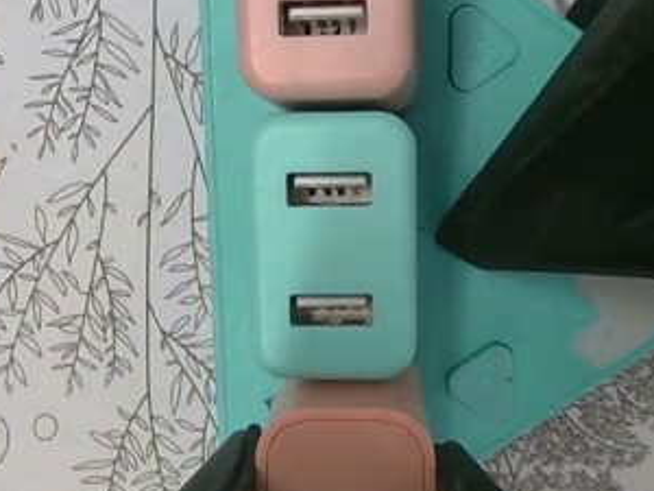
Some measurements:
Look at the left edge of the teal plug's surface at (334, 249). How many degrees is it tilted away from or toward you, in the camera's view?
away from me by 4 deg

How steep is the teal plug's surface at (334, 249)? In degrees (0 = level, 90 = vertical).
11 deg

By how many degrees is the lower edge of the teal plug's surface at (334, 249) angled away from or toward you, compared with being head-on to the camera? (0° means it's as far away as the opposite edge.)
away from me by 8 deg

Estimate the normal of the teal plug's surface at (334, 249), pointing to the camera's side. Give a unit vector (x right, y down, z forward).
x=-0.08, y=0.13, z=-0.99

